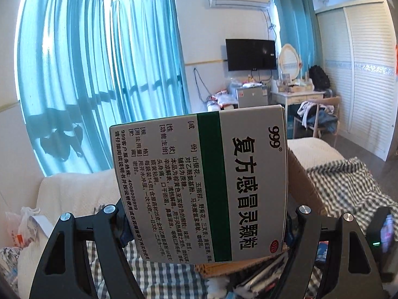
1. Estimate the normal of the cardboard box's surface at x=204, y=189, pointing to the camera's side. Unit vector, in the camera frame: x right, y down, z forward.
[-0.08, 0.12, -0.99]
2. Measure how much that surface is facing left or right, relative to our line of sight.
3 degrees left.
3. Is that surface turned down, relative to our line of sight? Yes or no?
Yes.
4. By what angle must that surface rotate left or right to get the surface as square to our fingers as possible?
Turn it 3 degrees right.
